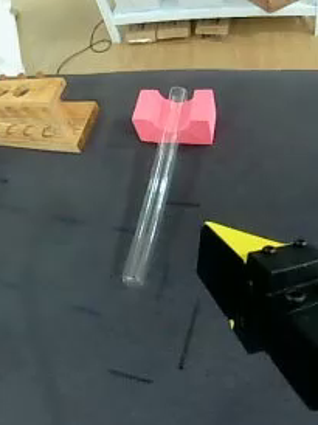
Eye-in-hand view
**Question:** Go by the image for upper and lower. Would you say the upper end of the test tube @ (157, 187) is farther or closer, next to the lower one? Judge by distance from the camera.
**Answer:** farther

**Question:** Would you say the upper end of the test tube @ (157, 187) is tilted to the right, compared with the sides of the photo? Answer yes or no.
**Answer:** yes

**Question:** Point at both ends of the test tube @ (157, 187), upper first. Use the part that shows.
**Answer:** (180, 87) and (130, 286)

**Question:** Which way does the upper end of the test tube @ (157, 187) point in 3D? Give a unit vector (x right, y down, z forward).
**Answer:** (0.23, -0.94, 0.24)

